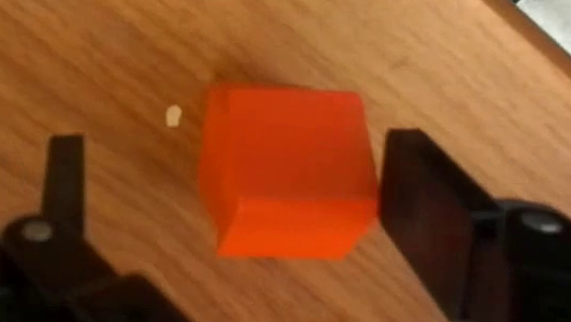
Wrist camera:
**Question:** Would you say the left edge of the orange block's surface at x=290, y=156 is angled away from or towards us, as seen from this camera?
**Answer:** towards

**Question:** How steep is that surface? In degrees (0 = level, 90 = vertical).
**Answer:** 48 degrees

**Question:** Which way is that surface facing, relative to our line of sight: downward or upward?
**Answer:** up

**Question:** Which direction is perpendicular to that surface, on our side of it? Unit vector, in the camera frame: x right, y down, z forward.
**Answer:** [0.21, -0.51, -0.84]

